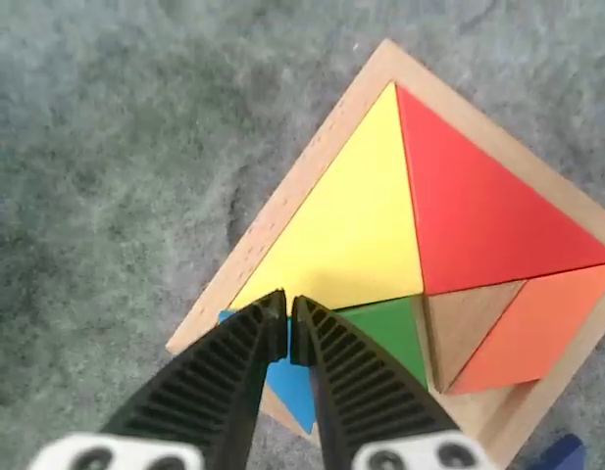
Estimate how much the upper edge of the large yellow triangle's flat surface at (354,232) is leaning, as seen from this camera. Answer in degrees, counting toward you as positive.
5

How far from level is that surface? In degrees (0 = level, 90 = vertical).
1 deg

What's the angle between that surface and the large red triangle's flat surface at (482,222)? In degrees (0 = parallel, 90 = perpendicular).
2 deg

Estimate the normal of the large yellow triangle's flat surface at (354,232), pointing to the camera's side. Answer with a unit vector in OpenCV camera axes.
x=0.04, y=0.09, z=-1.00

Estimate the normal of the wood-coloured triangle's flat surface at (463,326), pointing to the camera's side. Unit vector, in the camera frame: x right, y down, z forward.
x=0.04, y=0.11, z=-0.99

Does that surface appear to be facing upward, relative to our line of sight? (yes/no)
No

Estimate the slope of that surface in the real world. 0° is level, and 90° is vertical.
0 deg

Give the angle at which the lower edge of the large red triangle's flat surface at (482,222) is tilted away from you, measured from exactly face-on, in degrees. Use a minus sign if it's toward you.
5

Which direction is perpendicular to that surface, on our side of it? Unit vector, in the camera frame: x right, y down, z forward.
x=0.07, y=0.10, z=-0.99

